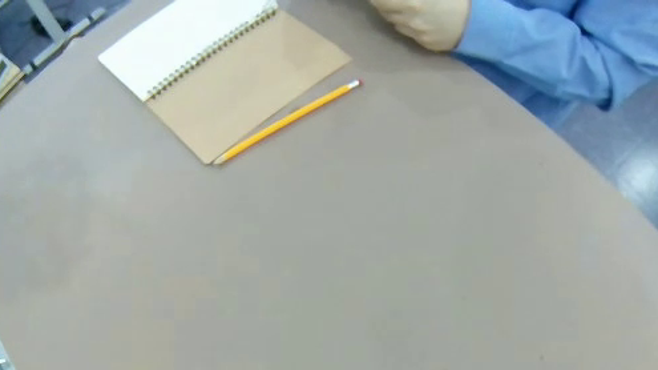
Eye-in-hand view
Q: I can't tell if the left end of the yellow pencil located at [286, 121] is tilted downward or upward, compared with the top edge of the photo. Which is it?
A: Downward
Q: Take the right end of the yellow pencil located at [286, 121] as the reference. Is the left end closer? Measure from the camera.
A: Yes
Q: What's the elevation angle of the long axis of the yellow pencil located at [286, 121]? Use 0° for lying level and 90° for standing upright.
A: 0°
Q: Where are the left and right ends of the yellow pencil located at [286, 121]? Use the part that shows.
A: [214, 164] and [361, 81]
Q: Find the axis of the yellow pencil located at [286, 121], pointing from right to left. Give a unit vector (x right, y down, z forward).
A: (-0.84, 0.50, -0.21)
